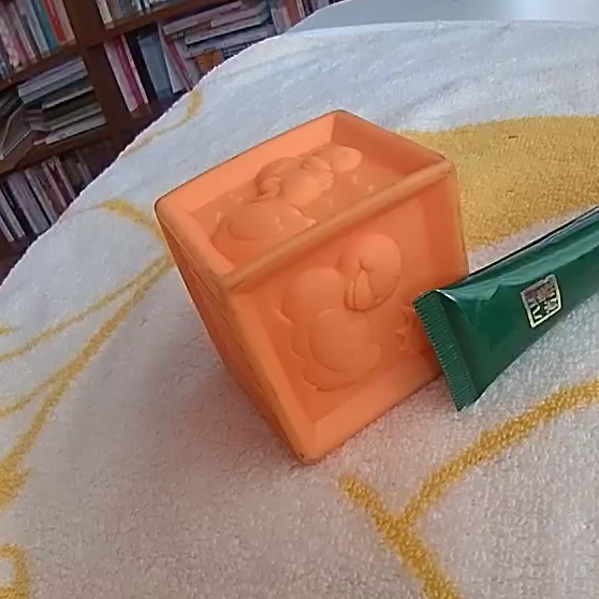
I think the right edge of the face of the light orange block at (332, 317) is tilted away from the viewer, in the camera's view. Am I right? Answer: yes
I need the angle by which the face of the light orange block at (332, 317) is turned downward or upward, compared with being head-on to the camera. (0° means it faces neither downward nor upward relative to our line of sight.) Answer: 27° down
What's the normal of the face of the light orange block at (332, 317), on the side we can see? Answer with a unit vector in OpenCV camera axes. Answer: x=0.37, y=0.39, z=-0.85
